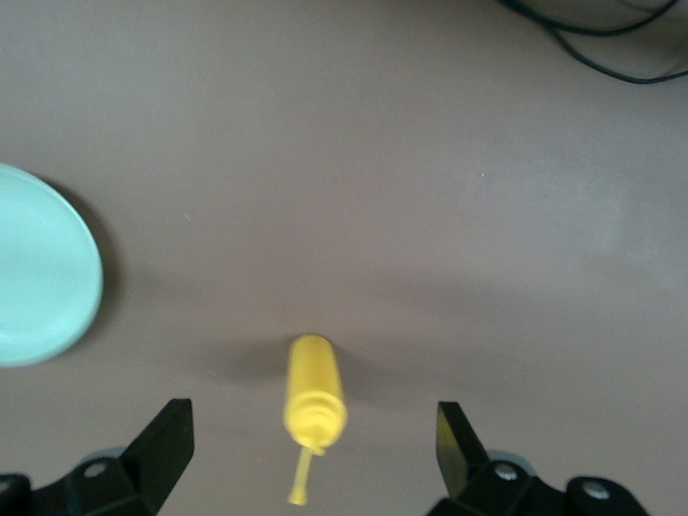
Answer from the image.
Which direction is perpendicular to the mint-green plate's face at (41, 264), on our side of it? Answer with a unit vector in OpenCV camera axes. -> [0.05, 0.20, -0.98]
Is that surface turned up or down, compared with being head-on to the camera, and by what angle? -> down by 15 degrees
